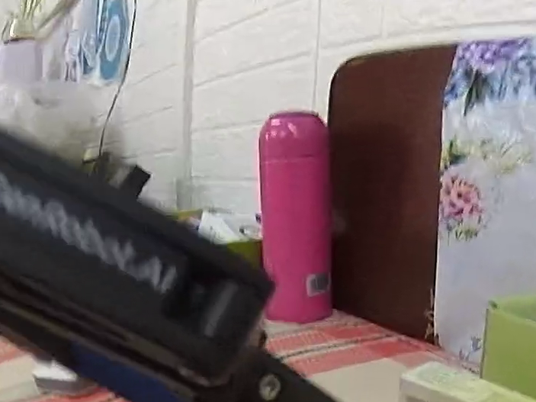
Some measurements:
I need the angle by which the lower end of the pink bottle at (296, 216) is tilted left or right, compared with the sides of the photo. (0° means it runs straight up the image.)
4 deg right.

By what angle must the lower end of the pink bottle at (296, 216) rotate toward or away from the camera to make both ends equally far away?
Turn it 7 deg toward the camera.

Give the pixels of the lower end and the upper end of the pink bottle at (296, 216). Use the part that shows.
(304, 323) and (290, 111)

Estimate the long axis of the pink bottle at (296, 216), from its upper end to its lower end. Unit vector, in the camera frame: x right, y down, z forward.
[0.09, 0.99, 0.09]

